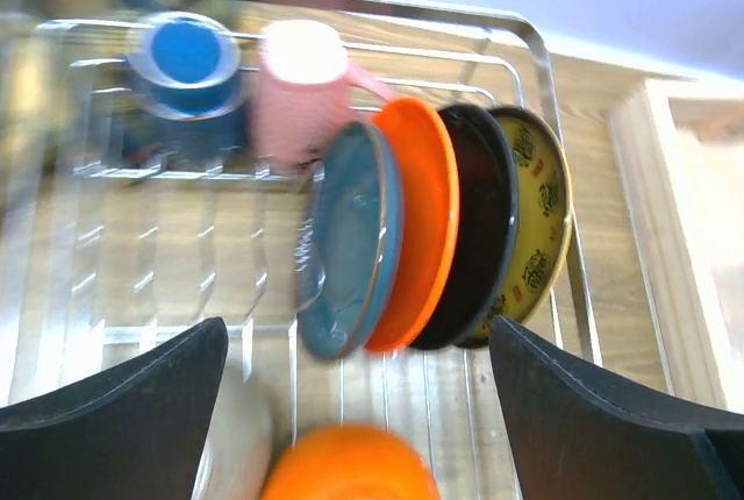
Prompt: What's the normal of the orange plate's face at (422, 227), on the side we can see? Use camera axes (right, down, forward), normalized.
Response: (-0.88, -0.13, -0.46)

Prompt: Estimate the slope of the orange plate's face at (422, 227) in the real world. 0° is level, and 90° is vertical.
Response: 73 degrees.

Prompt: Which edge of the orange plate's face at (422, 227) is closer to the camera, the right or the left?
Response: Right.

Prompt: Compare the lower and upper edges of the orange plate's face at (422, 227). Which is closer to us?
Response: Lower.

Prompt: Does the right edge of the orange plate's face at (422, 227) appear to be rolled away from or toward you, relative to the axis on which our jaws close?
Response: Toward.

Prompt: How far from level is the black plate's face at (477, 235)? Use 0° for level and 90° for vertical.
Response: 69 degrees.

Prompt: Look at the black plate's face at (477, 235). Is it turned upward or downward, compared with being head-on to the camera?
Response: Up.

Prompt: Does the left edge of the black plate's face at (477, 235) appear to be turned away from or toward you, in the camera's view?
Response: Away.

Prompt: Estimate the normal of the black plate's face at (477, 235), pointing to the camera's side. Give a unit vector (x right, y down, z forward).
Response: (-0.85, -0.12, -0.52)

